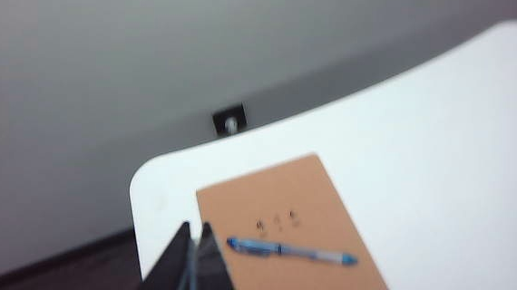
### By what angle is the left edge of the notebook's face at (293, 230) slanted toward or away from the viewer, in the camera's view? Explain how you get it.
Normal (right, down, forward): (-0.12, -0.66, -0.74)
Result: Away by 4°

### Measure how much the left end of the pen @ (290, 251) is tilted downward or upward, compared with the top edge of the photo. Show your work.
Ends: left (226, 243); right (356, 259)
Result: Up by 7°

